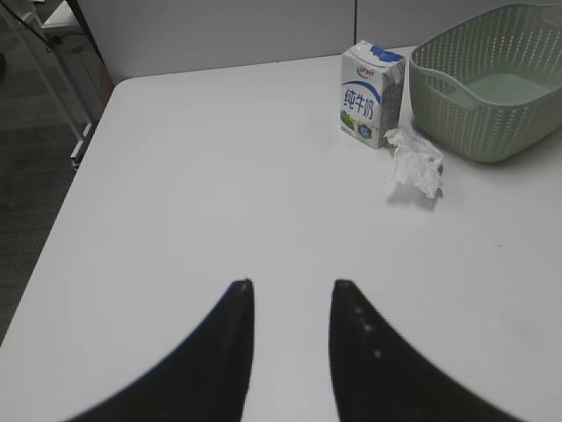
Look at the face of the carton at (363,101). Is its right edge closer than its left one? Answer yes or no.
Yes
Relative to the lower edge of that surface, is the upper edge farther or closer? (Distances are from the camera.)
Closer
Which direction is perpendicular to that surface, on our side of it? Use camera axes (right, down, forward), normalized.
x=-0.78, y=0.48, z=-0.41
